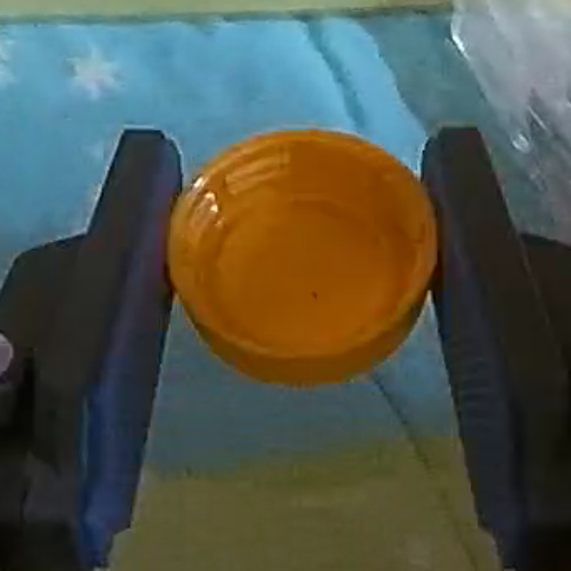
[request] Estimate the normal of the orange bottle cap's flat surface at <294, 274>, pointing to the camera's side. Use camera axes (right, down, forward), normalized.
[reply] [0.03, -0.41, -0.91]
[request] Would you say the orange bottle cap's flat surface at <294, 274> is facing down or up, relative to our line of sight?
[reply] Up
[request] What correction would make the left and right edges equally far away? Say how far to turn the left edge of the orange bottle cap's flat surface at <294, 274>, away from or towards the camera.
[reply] Turn it away from the camera by 3°
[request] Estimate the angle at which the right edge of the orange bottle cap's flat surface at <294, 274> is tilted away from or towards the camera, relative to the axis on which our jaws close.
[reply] Away by 2°
